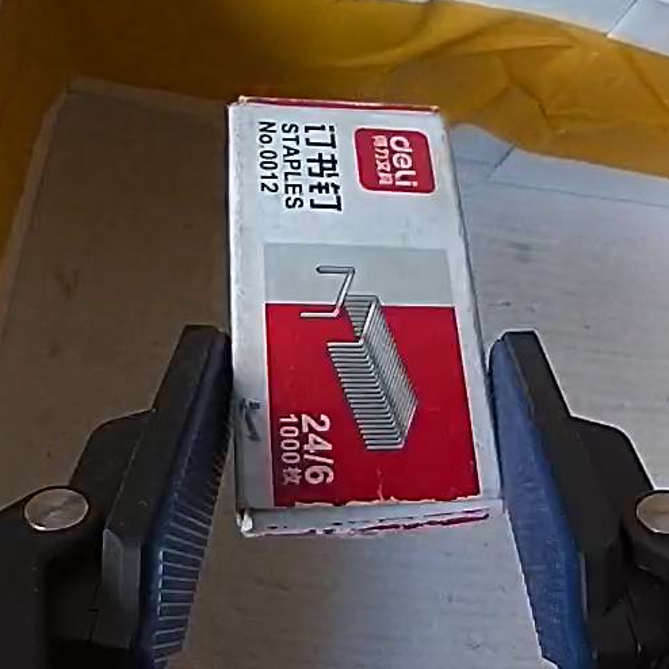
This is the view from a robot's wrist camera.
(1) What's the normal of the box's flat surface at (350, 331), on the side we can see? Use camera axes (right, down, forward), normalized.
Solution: x=0.18, y=-0.39, z=-0.90
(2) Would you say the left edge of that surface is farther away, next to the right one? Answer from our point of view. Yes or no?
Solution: no
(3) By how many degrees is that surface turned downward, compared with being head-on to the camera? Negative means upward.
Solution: -24
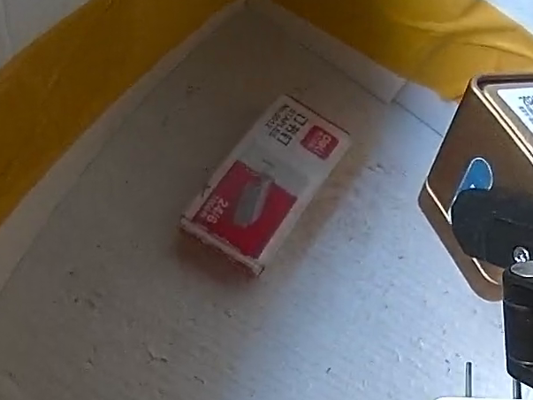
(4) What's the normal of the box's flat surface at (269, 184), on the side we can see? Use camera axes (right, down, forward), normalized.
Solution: x=0.21, y=-0.40, z=-0.89
